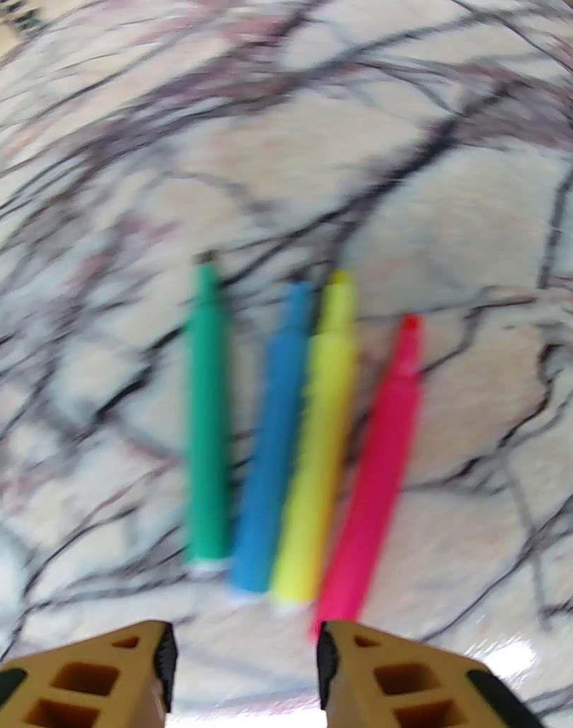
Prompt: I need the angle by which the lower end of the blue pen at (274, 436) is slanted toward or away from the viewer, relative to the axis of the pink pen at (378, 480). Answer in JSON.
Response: {"direction": "toward", "degrees": 1}

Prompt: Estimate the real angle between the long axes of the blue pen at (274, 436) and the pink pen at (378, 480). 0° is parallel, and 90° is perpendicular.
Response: 5°

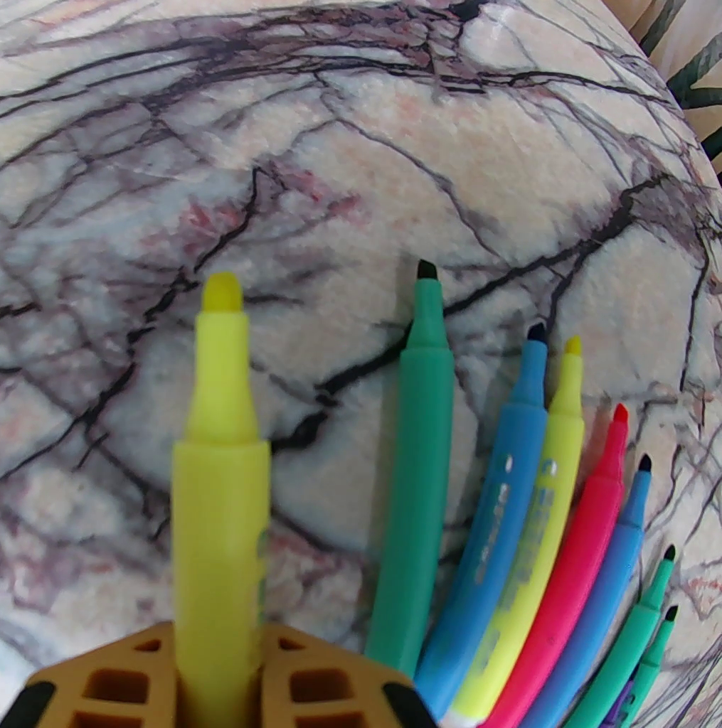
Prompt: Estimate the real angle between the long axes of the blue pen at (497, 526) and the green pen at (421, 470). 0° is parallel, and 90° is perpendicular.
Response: 12°

